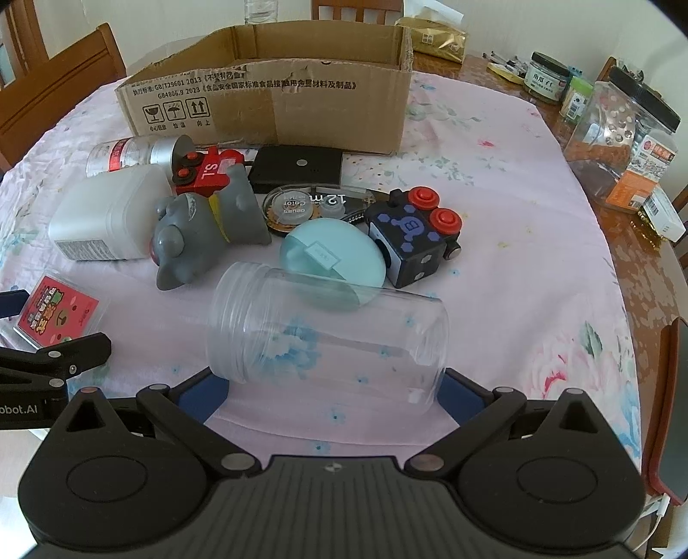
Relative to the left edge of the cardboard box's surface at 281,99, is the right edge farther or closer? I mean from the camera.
Closer.
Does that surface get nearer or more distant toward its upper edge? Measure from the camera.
Nearer.
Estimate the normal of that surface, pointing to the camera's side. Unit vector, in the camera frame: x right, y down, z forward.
[-0.14, 0.82, -0.55]
